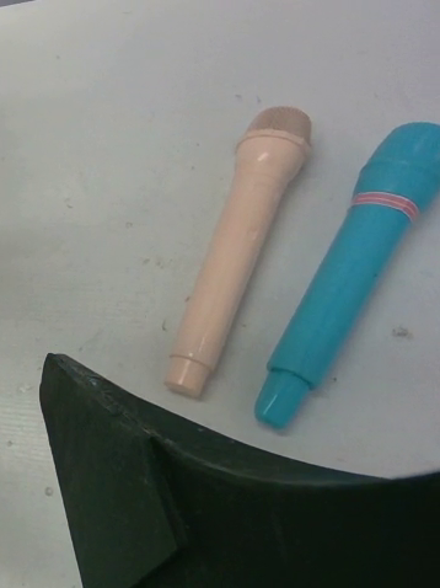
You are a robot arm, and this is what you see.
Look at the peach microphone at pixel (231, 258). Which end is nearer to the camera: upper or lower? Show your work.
Ends: upper (288, 106); lower (179, 393)
Axis, lower to upper (right, down, forward): x=0.30, y=-0.90, z=0.32
Result: lower
